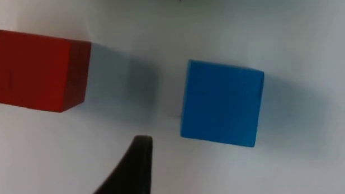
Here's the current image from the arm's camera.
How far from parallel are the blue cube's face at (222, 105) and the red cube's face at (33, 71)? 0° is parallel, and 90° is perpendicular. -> 1°
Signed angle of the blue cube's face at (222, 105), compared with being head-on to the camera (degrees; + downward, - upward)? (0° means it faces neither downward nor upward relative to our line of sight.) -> 8
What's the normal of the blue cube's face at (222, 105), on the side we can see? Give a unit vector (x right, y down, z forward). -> [-0.04, 0.11, -0.99]
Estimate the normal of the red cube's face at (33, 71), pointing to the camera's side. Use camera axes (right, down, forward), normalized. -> [-0.05, 0.11, -0.99]
